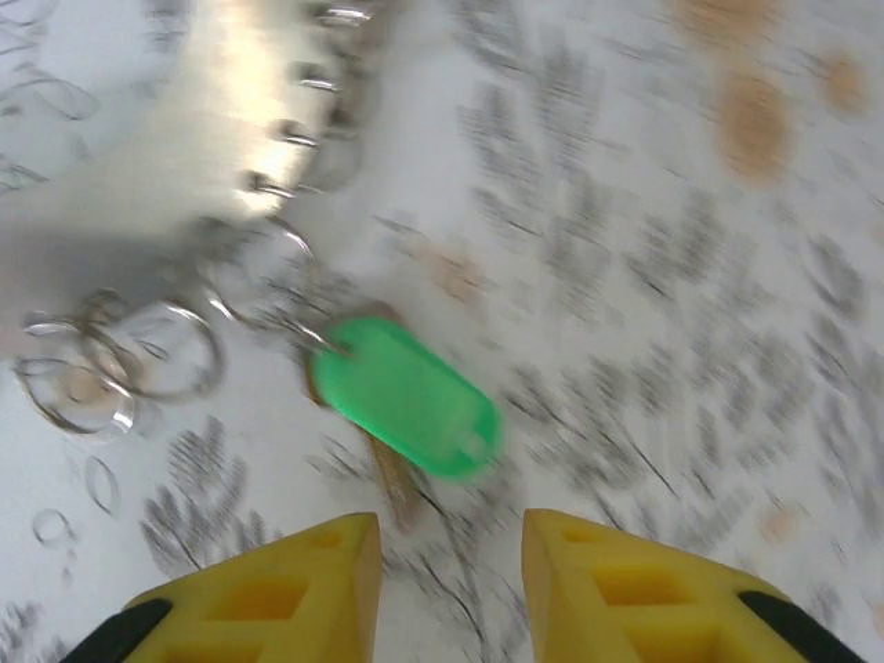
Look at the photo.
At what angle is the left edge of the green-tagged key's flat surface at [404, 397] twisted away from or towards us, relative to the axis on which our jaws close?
Towards us by 18 degrees
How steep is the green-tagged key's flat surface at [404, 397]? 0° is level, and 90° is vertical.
3 degrees
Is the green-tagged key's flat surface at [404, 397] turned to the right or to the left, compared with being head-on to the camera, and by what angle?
To the right by 14 degrees
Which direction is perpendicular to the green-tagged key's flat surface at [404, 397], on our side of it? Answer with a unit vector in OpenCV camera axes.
[0.31, 0.02, -0.95]
